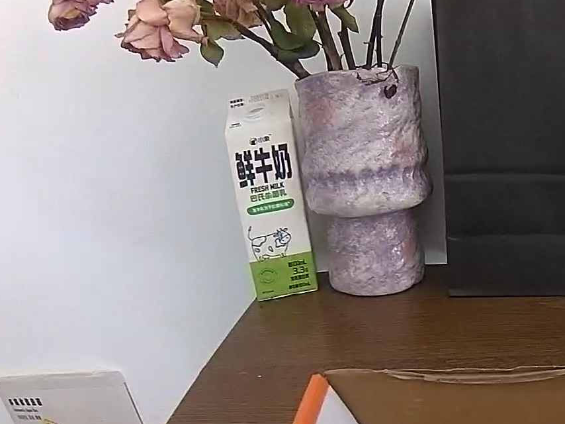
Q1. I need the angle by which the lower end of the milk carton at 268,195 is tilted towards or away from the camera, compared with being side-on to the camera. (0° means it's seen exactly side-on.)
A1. 9 degrees away from the camera

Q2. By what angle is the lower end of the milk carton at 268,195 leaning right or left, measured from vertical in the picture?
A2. 10 degrees right

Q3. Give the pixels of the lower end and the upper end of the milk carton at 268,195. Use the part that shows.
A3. 287,296 and 253,95

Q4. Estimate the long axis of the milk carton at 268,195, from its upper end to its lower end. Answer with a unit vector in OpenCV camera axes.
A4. (0.18, 0.97, 0.18)

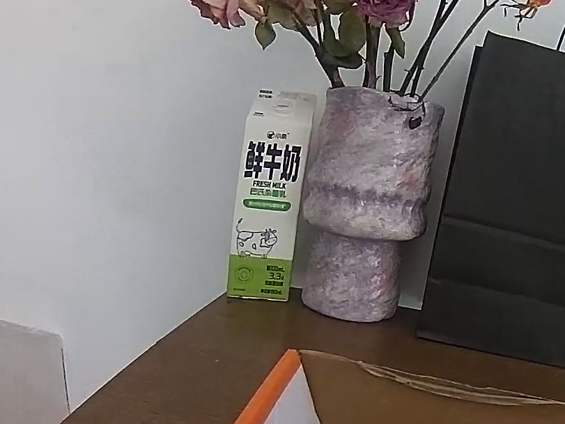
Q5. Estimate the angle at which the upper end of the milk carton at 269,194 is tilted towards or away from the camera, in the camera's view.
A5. 6 degrees towards the camera

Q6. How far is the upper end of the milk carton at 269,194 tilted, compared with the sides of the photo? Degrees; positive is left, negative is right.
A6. -8

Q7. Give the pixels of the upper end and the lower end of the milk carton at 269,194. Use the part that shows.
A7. 287,91 and 257,298

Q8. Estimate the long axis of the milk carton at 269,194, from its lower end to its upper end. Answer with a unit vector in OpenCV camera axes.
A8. (0.12, -0.98, -0.13)

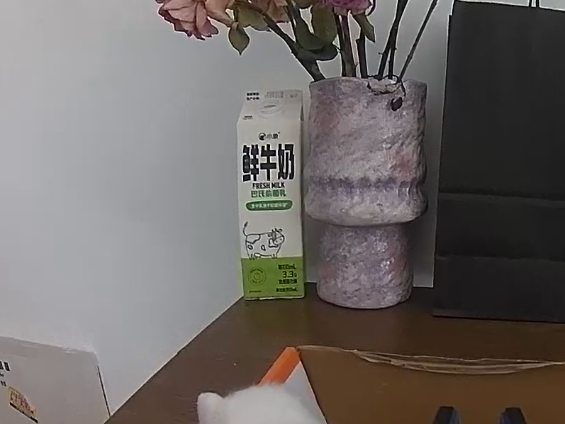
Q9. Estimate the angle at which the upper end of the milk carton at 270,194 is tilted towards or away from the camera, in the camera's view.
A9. 6 degrees towards the camera

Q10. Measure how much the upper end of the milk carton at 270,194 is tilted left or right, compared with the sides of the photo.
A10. 0 degrees

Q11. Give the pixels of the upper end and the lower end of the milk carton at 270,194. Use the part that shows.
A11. 272,89 and 273,300

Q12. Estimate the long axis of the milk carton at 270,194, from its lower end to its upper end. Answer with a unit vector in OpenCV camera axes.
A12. (-0.02, -0.99, -0.14)

